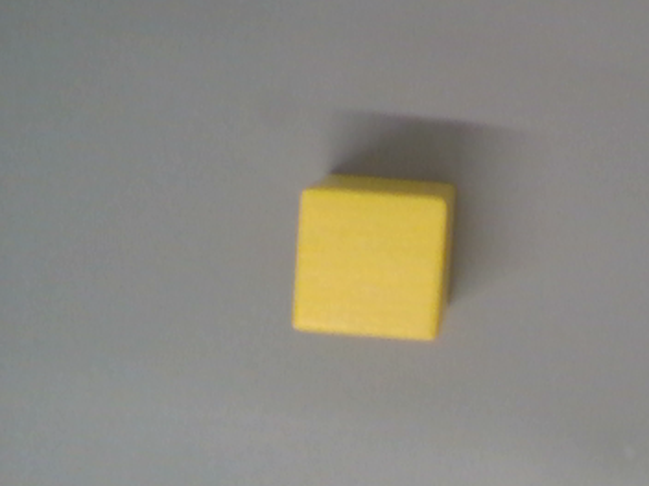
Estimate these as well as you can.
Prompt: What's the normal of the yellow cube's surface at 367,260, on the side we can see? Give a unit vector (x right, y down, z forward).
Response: [-0.15, 0.19, -0.97]

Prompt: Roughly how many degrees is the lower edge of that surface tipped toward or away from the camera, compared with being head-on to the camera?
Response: 12 degrees away from the camera

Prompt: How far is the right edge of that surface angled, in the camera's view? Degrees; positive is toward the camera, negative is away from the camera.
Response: 6

